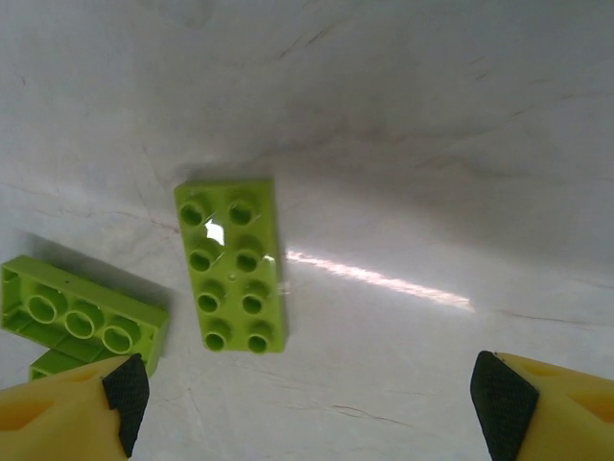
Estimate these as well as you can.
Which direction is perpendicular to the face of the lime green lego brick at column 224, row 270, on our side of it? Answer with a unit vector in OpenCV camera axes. x=-0.15, y=0.36, z=-0.92
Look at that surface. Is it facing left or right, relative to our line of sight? left
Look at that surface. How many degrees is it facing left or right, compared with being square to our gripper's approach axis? left by 9 degrees
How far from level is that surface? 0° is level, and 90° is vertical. 0 degrees
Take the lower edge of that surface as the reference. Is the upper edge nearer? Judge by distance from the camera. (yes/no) yes
